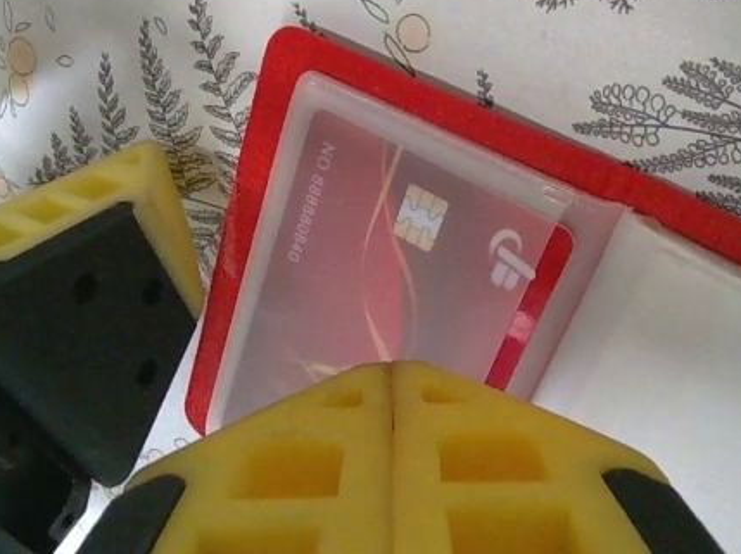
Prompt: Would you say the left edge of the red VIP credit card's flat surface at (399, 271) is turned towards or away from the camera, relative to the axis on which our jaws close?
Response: away from the camera

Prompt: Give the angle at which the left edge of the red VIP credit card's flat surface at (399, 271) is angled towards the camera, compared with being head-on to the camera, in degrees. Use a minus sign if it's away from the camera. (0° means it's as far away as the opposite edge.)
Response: -30

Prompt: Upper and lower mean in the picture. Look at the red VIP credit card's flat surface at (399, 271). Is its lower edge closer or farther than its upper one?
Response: farther

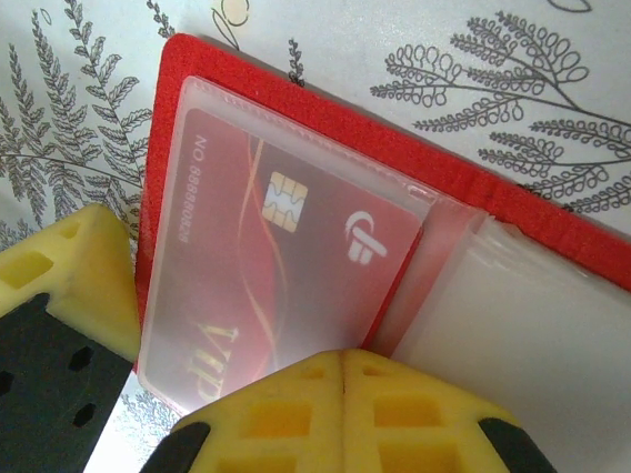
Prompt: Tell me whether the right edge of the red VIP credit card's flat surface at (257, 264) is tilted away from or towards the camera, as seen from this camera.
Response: towards the camera

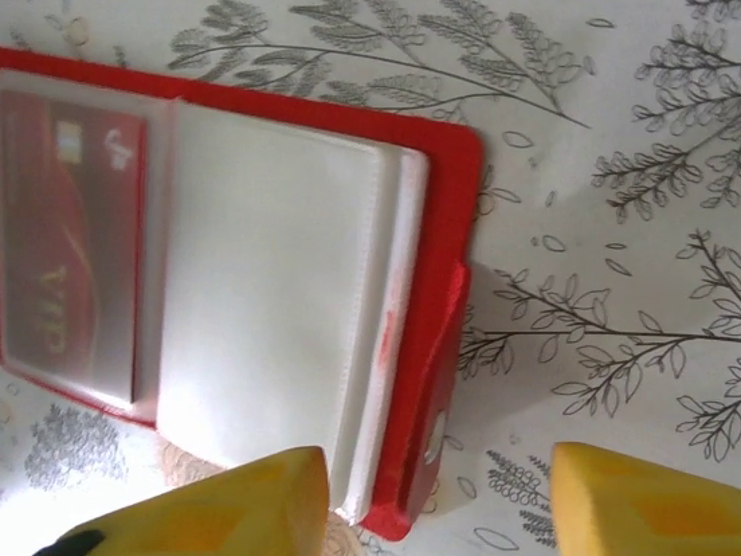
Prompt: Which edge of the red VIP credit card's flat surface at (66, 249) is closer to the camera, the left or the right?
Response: the right edge

